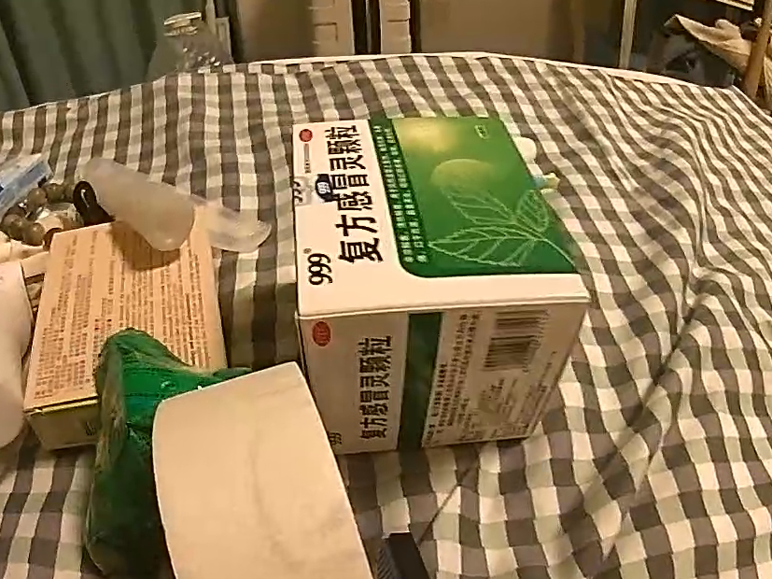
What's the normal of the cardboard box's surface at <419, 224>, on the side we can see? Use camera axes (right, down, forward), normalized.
(0.03, -0.67, -0.74)
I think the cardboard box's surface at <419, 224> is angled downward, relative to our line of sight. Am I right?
no
